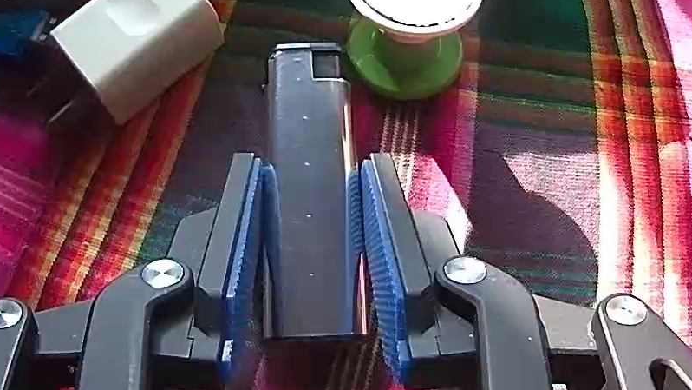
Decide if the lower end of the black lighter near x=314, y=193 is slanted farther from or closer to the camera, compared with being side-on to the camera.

Closer

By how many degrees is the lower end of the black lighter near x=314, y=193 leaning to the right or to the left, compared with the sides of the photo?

2° right

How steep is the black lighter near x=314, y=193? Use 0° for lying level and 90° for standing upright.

2°

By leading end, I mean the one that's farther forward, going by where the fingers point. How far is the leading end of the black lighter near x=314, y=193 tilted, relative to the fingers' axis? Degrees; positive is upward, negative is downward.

38

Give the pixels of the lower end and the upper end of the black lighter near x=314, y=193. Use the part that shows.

x=319, y=341 and x=308, y=43

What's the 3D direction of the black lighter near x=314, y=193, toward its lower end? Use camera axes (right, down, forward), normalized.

x=0.06, y=0.94, z=-0.34

